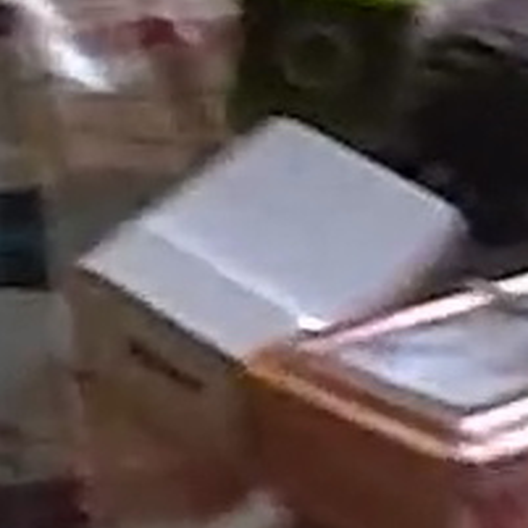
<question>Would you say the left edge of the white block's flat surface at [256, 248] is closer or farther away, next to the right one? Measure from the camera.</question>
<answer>closer</answer>
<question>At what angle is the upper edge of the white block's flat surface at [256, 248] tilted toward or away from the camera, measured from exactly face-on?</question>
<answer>away by 48°</answer>
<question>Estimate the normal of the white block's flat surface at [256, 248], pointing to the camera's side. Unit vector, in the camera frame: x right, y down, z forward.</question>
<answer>x=0.11, y=-0.73, z=-0.68</answer>
